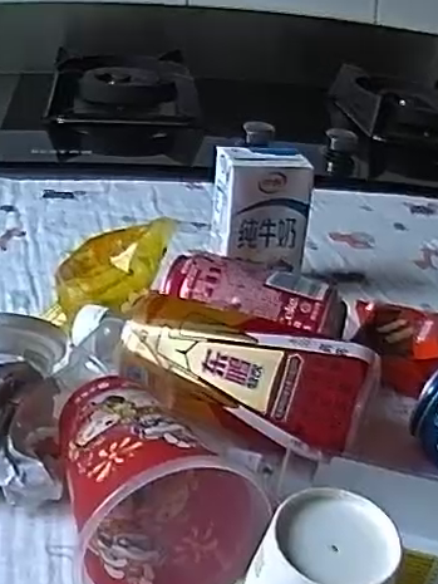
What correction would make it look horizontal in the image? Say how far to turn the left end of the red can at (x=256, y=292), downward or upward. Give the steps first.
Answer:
Ends: left (x=166, y=267); right (x=345, y=318)
Result: Turn it down by 16 deg.
